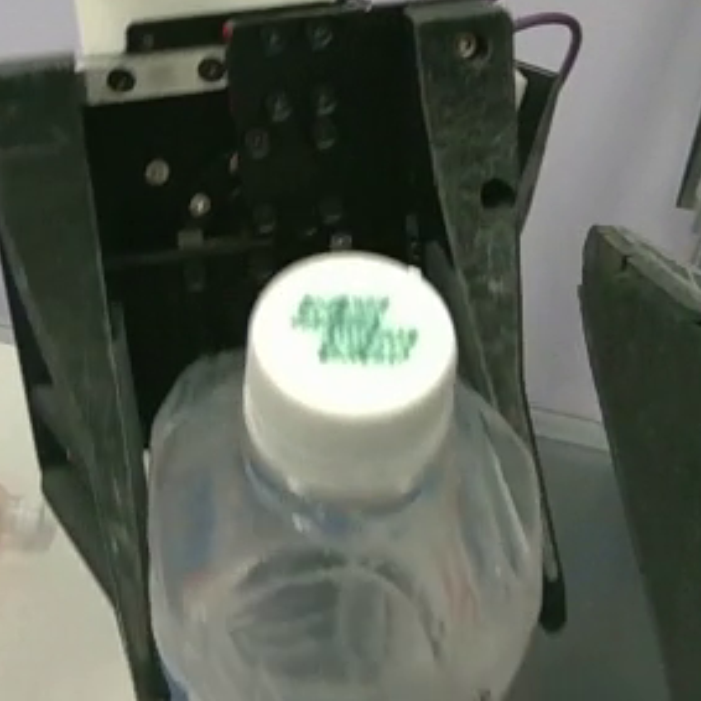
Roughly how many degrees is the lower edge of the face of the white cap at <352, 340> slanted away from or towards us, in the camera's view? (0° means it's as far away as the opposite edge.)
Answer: 41° towards.
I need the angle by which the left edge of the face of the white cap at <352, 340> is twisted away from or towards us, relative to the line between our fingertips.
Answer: 1° away.
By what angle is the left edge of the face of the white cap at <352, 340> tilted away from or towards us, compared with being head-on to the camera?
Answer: 1° towards.
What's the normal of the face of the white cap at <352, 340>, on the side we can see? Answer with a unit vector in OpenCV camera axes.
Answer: (0.01, -0.65, -0.76)
